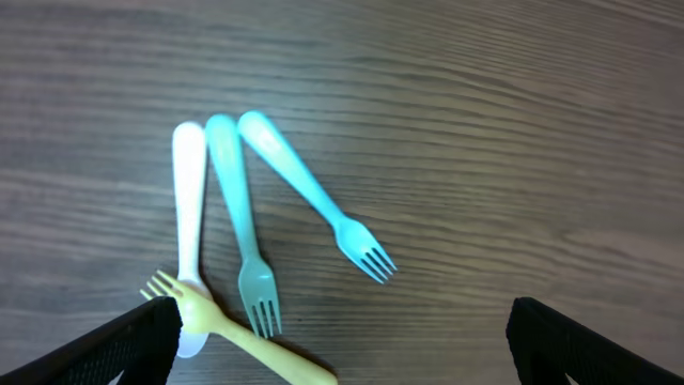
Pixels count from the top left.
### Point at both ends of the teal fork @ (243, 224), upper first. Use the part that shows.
(218, 114) and (269, 337)

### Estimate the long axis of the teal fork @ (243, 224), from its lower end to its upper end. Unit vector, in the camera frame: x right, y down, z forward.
(-0.20, -0.98, -0.09)

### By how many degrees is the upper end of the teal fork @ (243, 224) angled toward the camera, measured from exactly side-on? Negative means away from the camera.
7

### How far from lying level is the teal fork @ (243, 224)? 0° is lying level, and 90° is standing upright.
0°

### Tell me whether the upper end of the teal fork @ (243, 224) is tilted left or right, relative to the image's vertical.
left

